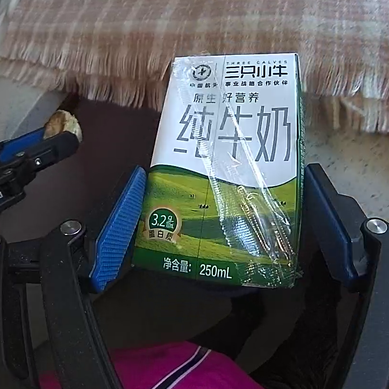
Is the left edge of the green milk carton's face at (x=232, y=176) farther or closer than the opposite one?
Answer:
Farther.
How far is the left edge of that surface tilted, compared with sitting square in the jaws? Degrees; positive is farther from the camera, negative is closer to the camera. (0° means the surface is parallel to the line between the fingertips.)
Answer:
11
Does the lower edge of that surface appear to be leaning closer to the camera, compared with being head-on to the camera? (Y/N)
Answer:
Y
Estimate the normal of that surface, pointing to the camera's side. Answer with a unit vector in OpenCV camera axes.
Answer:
[-0.28, -0.21, -0.94]
